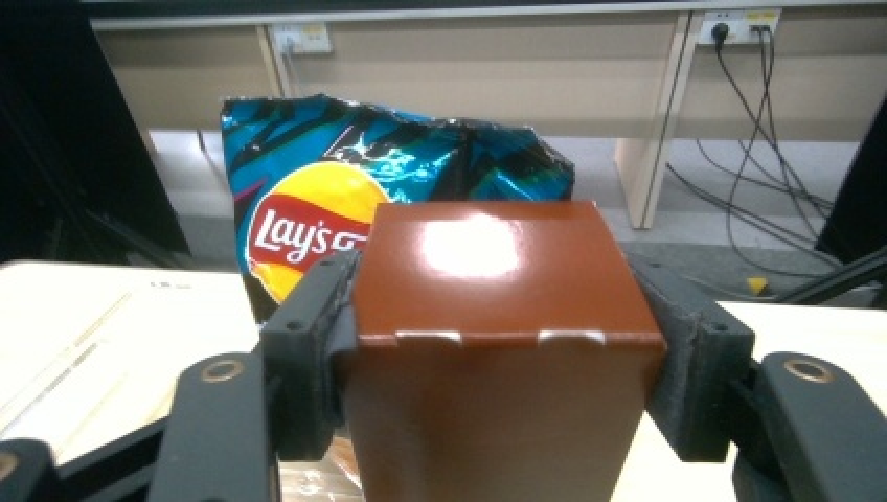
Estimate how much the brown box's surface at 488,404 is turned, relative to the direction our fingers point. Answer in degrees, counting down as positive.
12
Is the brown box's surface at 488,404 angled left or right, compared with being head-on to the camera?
right
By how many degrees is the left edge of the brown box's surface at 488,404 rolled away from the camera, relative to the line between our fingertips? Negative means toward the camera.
-4
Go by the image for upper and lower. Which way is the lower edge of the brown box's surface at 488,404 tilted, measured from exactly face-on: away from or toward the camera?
away
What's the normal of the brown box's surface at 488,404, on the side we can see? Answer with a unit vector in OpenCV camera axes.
[0.08, 0.50, -0.86]
